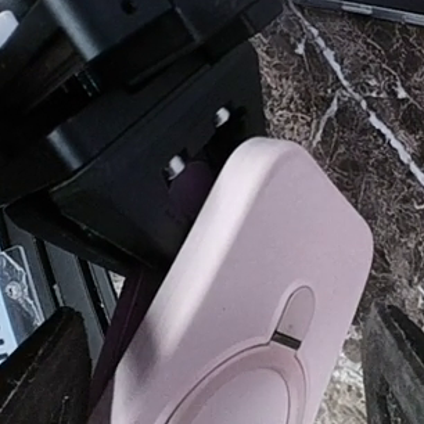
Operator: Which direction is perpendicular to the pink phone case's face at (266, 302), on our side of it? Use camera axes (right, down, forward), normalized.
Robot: (0.67, 0.17, -0.72)
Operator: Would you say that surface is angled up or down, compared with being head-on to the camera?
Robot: Down
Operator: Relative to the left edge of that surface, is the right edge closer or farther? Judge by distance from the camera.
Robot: Farther
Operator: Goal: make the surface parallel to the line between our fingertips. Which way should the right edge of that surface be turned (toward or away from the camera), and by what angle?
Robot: Turn it toward the camera by 44 degrees
